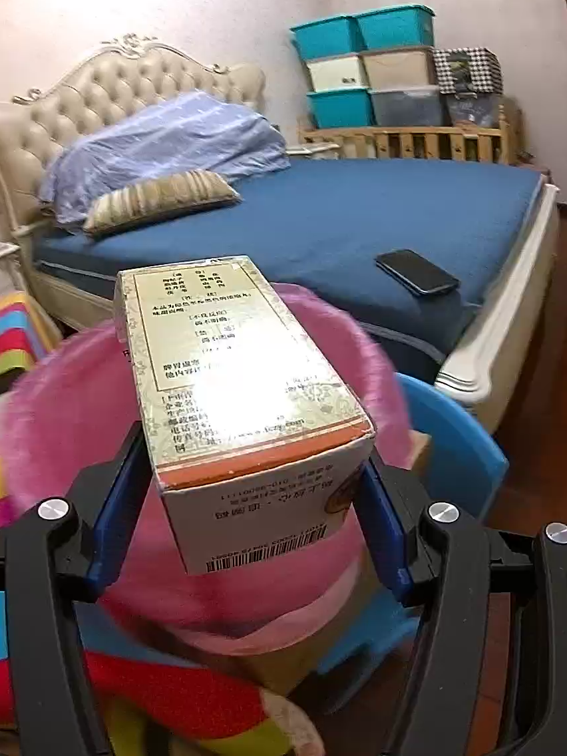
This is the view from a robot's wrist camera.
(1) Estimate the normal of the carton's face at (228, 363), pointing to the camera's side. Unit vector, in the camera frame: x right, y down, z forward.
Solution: [0.09, -0.70, -0.70]
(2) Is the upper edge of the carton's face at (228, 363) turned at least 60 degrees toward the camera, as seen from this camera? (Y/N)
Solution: N
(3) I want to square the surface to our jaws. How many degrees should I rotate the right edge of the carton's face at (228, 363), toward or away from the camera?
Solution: turn it toward the camera by 2 degrees
